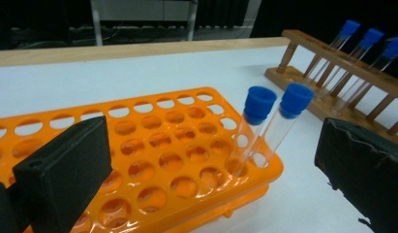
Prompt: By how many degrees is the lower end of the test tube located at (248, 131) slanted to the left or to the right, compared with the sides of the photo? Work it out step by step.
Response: Ends: lower (231, 174); upper (264, 87)
Result: 21 degrees left

